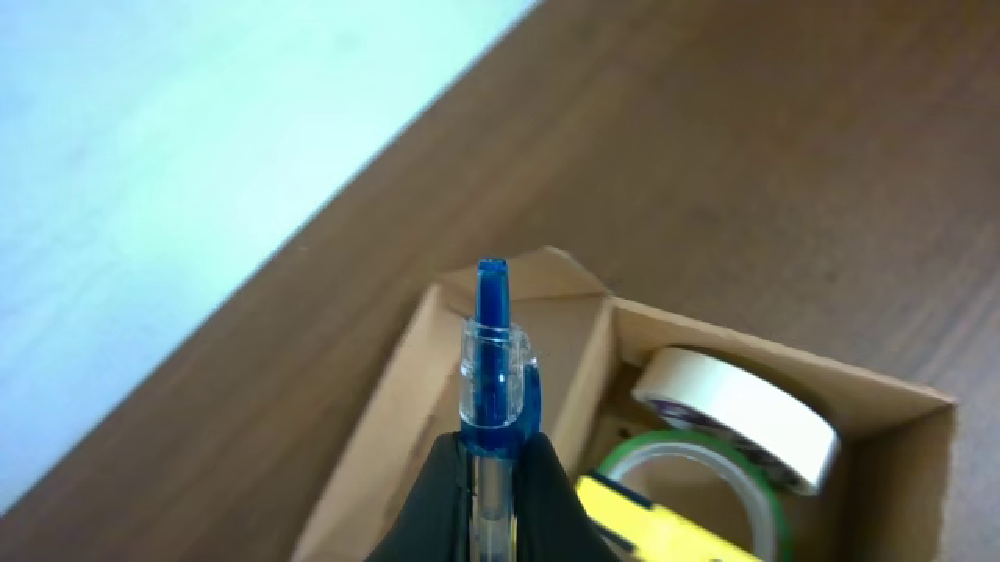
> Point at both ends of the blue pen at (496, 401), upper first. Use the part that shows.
(496, 259) and (497, 561)
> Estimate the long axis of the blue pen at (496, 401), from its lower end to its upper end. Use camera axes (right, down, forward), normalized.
[-0.01, -1.00, -0.02]
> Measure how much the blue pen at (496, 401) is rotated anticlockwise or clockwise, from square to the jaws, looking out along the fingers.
1° anticlockwise
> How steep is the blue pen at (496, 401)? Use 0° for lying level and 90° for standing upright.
26°
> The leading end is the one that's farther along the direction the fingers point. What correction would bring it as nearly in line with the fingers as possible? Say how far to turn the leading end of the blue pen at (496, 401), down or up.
turn it 65° down
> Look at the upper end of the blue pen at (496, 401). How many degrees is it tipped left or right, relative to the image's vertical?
0°
